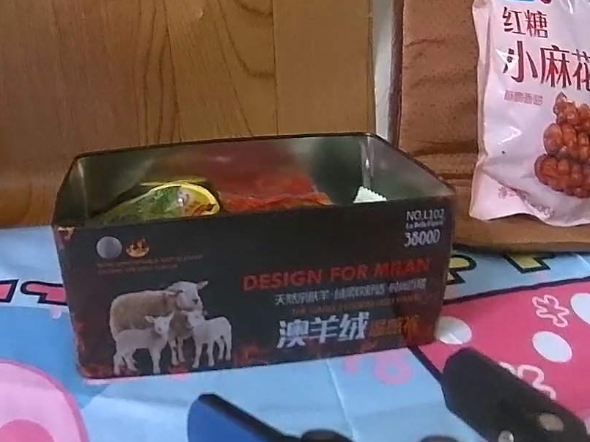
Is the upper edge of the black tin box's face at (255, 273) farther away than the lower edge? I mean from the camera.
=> No
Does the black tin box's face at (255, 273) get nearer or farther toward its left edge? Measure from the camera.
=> Nearer
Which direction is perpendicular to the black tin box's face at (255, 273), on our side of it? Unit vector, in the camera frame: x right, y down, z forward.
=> (0.28, 0.38, -0.88)
